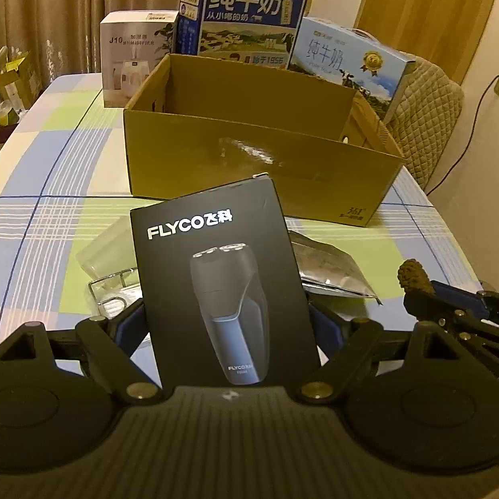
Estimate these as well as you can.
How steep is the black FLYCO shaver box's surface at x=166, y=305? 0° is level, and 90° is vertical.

27°

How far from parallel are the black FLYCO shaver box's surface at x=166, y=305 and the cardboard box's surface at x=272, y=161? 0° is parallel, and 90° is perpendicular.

67°

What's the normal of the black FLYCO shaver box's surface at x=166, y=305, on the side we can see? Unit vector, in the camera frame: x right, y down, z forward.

[0.00, -0.21, -0.98]

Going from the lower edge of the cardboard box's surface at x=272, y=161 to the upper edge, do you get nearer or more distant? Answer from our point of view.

nearer

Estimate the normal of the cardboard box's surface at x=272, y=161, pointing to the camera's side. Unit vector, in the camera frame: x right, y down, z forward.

[0.00, 0.81, -0.58]

